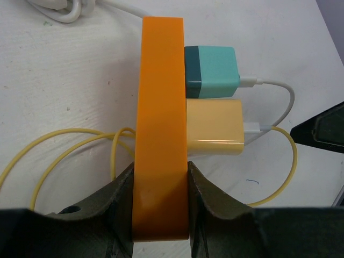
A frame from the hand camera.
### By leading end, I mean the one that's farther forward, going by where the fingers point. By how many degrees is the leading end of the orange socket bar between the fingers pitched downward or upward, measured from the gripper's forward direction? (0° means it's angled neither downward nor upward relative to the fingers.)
23 deg upward

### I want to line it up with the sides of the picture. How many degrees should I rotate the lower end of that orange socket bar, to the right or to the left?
turn it 2 deg to the right

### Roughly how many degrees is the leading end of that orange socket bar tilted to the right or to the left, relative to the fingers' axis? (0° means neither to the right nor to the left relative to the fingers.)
1 deg to the right

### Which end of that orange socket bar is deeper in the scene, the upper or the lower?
the upper end

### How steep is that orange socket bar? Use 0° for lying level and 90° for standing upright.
5 deg

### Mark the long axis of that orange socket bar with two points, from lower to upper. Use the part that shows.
(157, 240) and (165, 17)

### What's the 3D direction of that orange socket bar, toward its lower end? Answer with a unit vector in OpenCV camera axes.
[-0.02, 0.94, -0.33]

